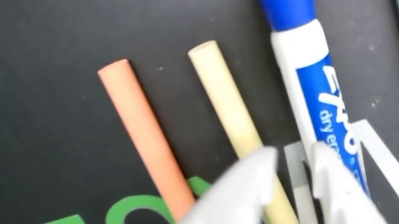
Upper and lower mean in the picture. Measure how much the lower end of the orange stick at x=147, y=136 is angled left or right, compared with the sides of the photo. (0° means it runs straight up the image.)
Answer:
26° right
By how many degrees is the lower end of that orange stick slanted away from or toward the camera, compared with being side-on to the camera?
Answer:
22° away
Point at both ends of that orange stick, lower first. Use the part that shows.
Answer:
x=185, y=214 and x=112, y=63
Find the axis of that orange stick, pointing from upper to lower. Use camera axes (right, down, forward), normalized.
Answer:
[0.40, 0.84, 0.36]
